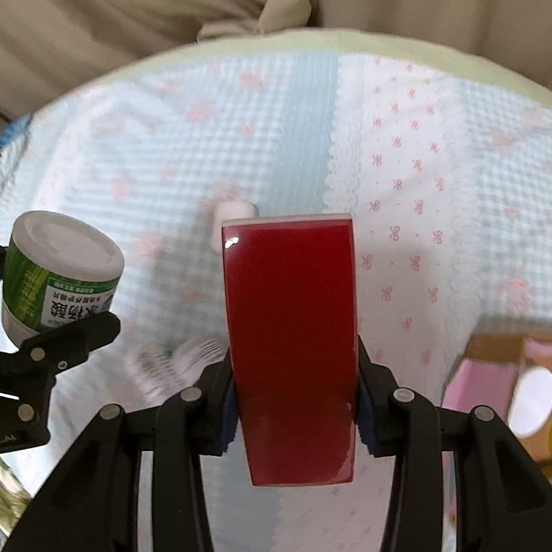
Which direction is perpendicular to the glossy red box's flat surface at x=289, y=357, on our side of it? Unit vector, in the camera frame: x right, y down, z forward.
(-0.11, 0.04, -0.99)
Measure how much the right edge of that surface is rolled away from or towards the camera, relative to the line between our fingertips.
Towards the camera by 3°.
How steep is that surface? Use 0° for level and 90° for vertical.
14°.
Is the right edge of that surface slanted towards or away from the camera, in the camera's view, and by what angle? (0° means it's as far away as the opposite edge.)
Towards the camera by 4°.
